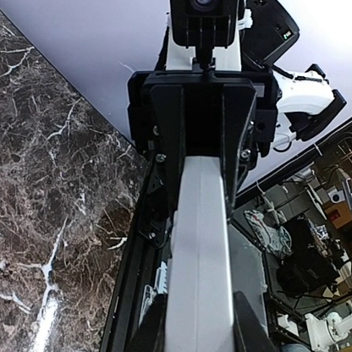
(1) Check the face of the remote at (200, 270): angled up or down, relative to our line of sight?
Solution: up
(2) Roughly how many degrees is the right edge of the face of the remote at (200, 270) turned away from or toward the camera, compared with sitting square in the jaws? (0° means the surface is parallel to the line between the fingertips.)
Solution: away by 2 degrees
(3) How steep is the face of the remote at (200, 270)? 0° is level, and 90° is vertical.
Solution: 49 degrees
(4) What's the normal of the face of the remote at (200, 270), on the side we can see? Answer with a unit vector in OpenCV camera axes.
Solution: [-0.02, -0.83, -0.55]
